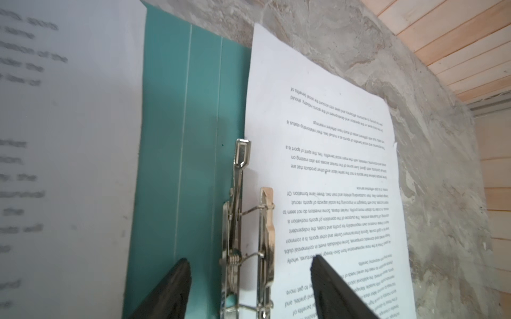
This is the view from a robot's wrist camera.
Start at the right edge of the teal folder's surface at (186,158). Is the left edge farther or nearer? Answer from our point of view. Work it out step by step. Normal (right, down, forward): x=0.50, y=-0.14, z=-0.85
Result: Nearer.
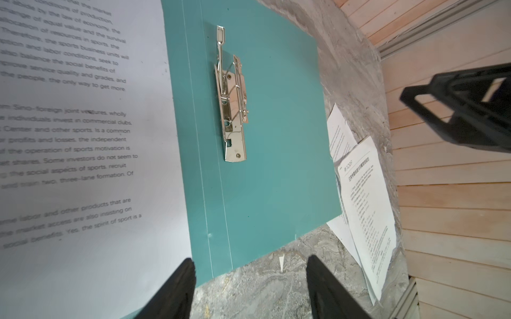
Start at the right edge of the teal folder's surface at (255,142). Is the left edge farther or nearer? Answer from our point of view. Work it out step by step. Normal (right, down, forward): x=0.63, y=-0.13, z=-0.77
Result: Nearer.
